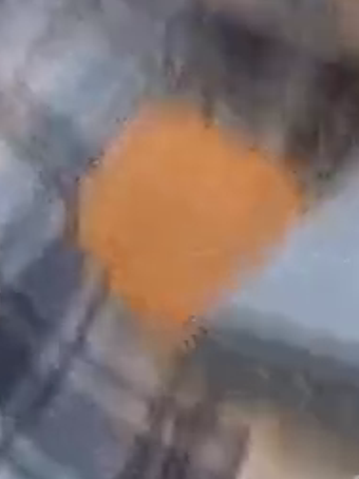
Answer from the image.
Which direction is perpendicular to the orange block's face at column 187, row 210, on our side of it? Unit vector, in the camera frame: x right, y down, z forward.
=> (-0.47, -0.53, -0.71)
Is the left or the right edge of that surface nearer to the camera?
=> Right
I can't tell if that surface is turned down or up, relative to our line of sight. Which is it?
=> Up
